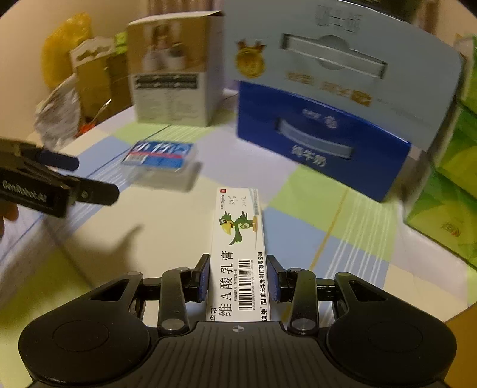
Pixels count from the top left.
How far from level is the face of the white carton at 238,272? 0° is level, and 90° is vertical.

4 degrees

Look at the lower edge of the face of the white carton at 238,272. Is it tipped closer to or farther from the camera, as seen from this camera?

Closer to the camera

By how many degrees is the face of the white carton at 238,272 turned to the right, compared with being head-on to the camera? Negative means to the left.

-1

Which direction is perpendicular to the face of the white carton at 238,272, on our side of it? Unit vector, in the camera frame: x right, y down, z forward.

x=-0.02, y=-0.72, z=-0.70

